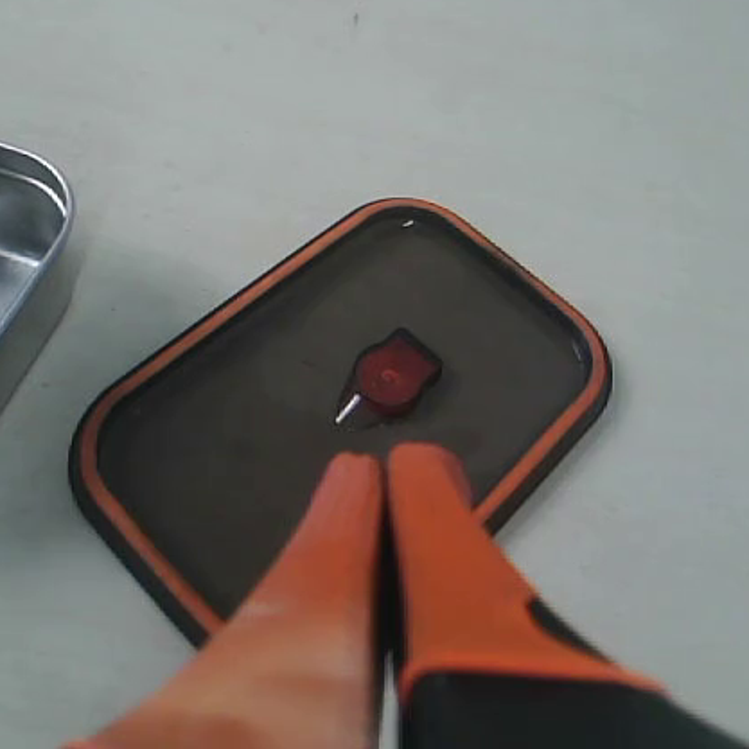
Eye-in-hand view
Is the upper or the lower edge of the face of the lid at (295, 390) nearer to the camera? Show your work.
Normal (right, down, forward): [0.10, -0.49, -0.87]
Result: lower
